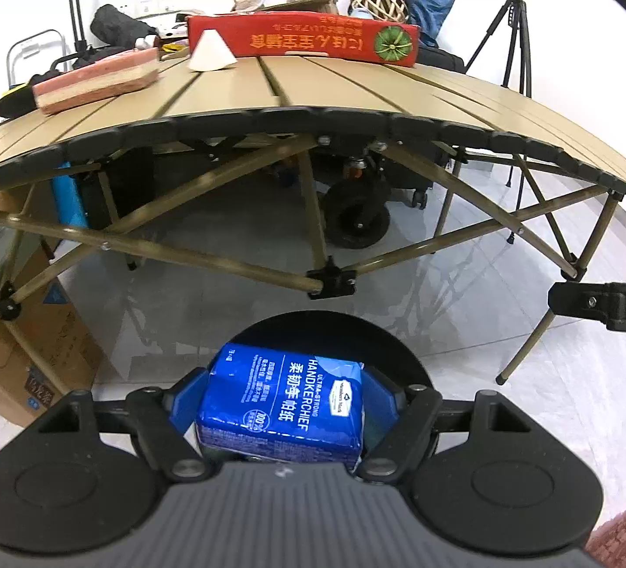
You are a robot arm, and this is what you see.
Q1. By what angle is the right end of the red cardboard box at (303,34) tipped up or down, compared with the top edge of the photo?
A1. Down by 3 deg

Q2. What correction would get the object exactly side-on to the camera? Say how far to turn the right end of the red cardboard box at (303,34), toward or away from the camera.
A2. Turn it toward the camera by 7 deg

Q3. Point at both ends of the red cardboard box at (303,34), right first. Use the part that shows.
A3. (417,51) and (188,37)

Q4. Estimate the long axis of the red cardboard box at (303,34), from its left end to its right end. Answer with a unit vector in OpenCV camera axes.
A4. x=0.99, y=-0.01, z=0.15

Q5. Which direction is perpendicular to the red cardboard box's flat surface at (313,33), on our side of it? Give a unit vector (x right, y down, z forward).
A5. x=0.11, y=0.74, z=-0.66

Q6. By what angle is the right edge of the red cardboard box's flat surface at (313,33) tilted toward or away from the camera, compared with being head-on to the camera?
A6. Away from the camera by 7 deg

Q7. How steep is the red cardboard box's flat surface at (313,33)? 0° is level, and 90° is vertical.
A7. 87 deg

